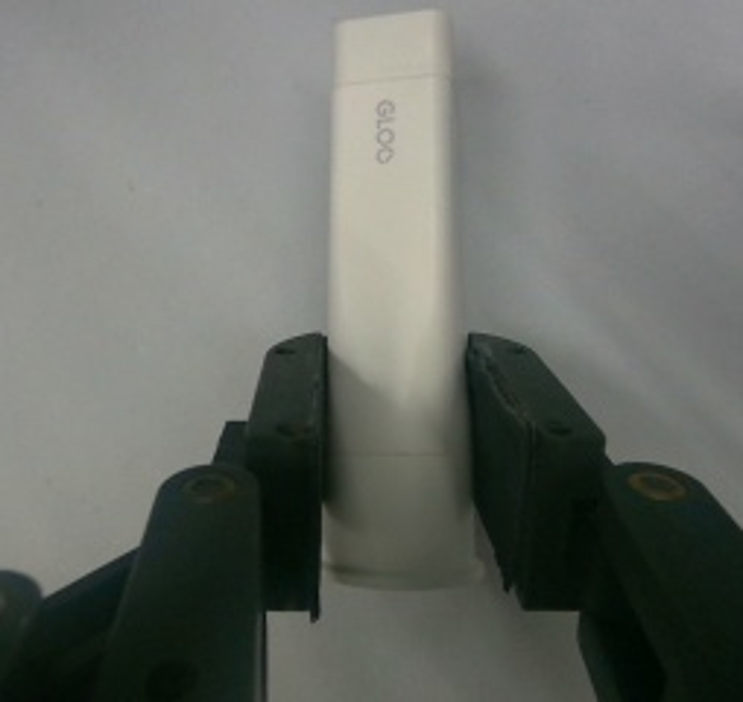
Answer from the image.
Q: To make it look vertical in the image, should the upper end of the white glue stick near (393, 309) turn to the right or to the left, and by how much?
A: turn it right by 2 deg
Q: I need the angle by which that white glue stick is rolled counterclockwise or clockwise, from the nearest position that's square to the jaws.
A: CCW by 2 deg
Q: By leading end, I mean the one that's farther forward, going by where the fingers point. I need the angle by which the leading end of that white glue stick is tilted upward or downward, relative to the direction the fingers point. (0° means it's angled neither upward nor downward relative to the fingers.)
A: up by 68 deg
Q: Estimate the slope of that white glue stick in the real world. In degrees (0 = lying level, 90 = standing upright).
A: 1 deg
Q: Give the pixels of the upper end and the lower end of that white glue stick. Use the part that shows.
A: (383, 14) and (402, 589)
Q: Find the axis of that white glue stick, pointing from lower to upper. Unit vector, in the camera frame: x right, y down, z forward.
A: (-0.03, -1.00, 0.06)
